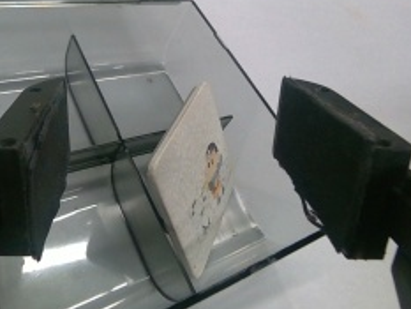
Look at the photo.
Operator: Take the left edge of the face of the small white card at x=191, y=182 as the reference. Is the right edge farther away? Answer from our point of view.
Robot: Yes
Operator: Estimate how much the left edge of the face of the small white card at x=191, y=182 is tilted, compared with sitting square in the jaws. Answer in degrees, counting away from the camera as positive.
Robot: -56
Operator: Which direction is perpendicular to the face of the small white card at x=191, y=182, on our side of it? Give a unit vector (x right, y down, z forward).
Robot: x=0.91, y=0.02, z=-0.41
